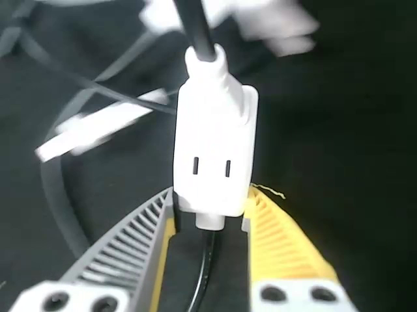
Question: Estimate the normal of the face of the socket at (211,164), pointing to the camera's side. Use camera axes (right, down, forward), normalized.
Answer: [-0.17, 0.19, -0.97]

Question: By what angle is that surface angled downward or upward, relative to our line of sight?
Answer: 13° down

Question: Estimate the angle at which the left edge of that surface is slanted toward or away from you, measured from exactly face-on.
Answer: 9° away

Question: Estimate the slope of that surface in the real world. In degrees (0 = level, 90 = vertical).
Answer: 7°

